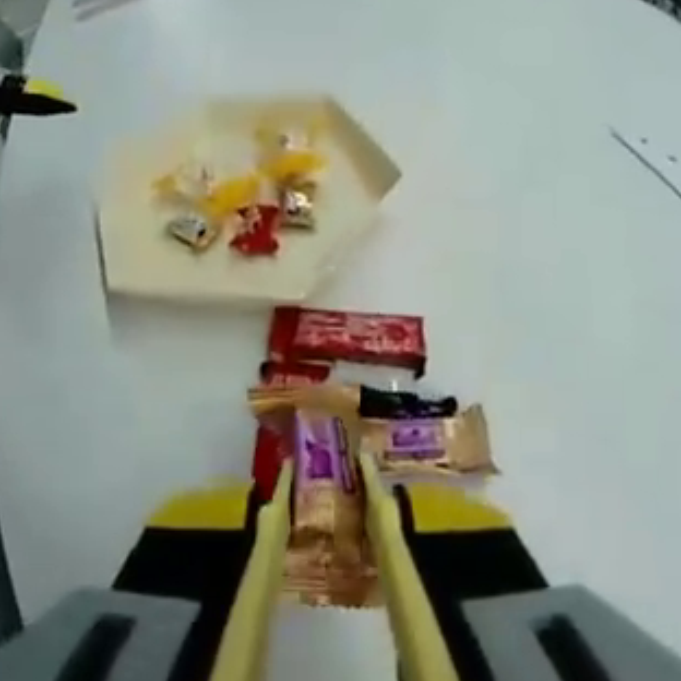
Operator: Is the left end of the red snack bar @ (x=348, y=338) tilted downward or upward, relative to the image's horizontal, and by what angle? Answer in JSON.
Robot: {"direction": "up", "degrees": 4}
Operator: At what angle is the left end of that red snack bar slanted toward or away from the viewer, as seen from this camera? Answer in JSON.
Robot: {"direction": "away", "degrees": 6}
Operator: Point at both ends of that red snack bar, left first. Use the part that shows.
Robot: (x=269, y=331) and (x=427, y=343)
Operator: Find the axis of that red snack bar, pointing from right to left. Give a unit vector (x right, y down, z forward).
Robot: [-0.99, -0.08, 0.12]
